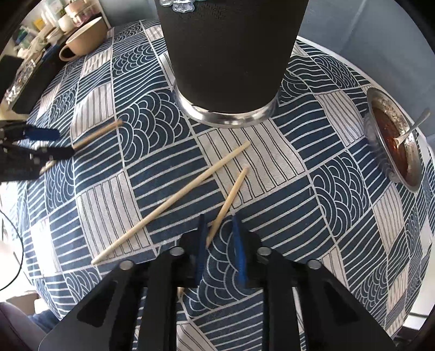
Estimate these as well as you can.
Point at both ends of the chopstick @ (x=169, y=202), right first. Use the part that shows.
(x=249, y=142) and (x=91, y=263)
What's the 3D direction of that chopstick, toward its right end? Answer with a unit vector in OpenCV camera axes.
[0.79, -0.60, 0.14]
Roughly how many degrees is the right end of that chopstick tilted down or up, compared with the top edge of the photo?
38 deg up
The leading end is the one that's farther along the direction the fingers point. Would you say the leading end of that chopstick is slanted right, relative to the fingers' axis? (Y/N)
Y
